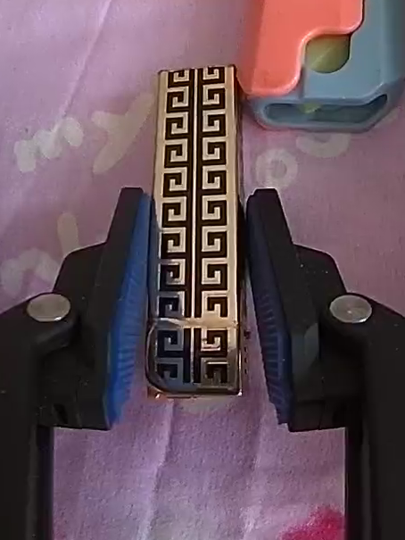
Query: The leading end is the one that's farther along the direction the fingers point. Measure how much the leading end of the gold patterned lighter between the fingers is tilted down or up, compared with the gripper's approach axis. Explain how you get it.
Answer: Ends: upper [197, 65]; lower [194, 396]
Axis, lower to upper (right, down, forward): (0.00, -0.95, 0.31)
Fingers: (-0.02, -0.60, 0.80)
Result: 35 degrees up.
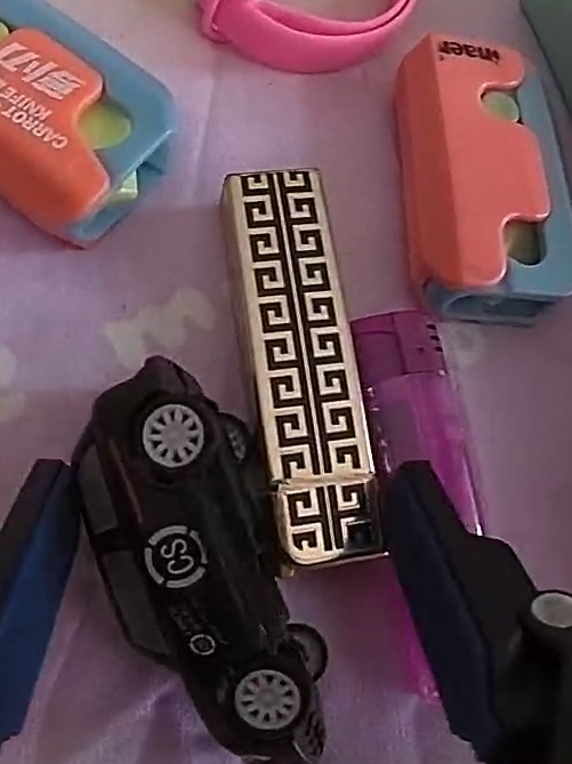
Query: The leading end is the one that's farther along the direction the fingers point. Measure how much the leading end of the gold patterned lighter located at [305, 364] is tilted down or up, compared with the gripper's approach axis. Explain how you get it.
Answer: Ends: upper [268, 166]; lower [338, 563]
Axis, lower to upper (right, down, forward): (-0.16, -0.96, 0.23)
Fingers: (-0.09, -0.38, 0.92)
Result: 54 degrees up.
